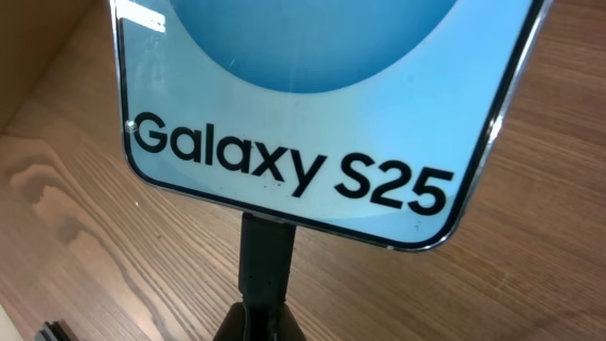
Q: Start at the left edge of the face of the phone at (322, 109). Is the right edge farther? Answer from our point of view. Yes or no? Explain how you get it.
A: Normal (right, down, forward): x=-0.21, y=0.26, z=-0.94
Result: No
